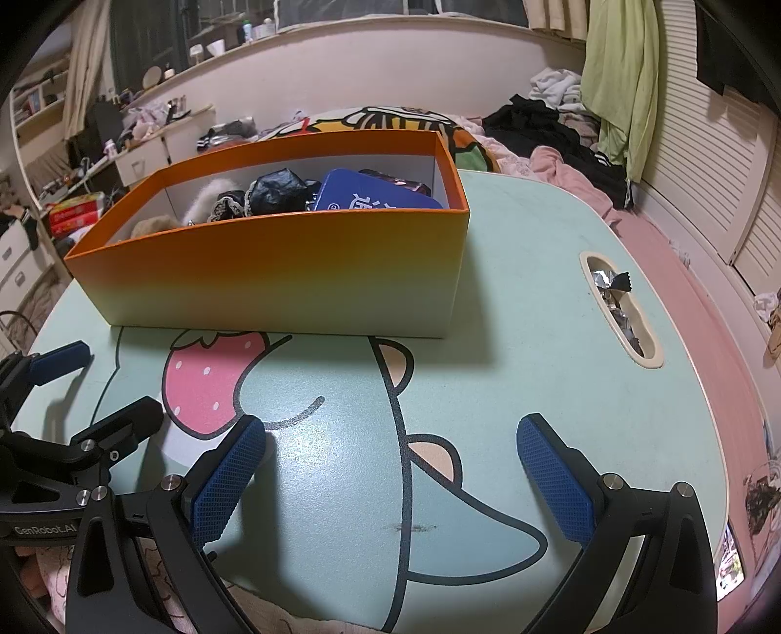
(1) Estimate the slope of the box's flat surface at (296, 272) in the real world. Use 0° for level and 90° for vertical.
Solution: 88°.
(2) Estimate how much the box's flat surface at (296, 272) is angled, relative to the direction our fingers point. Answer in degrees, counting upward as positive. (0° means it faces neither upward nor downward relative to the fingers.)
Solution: -36
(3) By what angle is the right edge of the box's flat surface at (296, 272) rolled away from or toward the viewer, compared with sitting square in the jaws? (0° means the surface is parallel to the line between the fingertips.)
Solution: Toward by 2°.
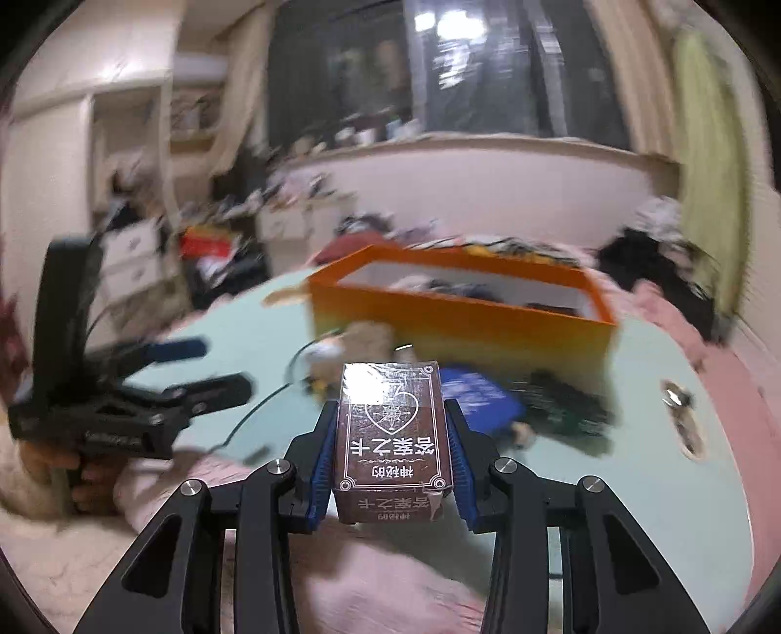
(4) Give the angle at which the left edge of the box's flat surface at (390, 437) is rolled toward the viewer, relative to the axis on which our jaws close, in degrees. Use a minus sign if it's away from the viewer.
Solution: -2
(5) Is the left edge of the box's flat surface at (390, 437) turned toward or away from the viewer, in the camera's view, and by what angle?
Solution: Away by 1°.
